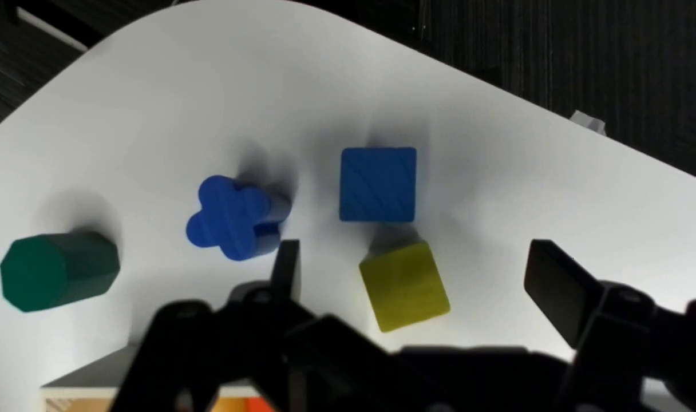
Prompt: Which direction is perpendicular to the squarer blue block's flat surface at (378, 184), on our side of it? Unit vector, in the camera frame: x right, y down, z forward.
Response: x=-0.13, y=-0.03, z=-0.99

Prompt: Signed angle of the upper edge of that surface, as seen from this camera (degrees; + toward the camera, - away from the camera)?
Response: -5

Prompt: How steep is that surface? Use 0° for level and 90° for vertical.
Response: 2 degrees

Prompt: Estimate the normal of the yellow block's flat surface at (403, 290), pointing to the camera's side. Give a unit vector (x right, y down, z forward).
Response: x=-0.10, y=-0.09, z=-0.99

